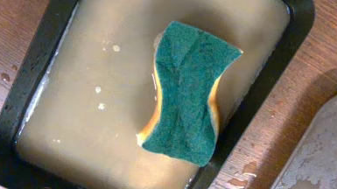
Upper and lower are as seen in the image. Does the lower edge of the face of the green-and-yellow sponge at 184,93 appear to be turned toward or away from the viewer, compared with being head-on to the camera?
Away from the viewer.

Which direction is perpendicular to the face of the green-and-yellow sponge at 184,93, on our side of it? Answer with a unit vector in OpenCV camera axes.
[-0.04, 0.20, -0.98]

